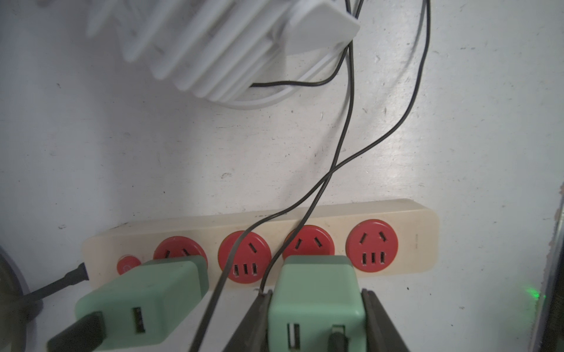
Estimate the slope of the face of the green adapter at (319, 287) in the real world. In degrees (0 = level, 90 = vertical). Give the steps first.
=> Normal (right, down, forward): (-0.03, -1.00, -0.06)
Up: (-0.04, 0.15, -0.99)
Result: 85 degrees.
